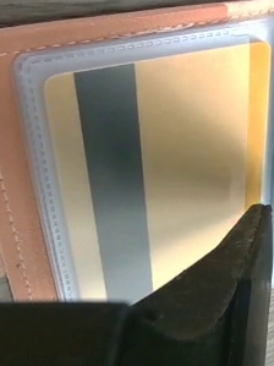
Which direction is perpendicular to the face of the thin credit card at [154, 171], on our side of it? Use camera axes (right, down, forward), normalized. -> [0.33, 0.53, -0.78]
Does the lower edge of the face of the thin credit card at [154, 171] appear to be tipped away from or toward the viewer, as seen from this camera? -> away
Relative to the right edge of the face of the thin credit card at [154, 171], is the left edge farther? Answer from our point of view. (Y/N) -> N
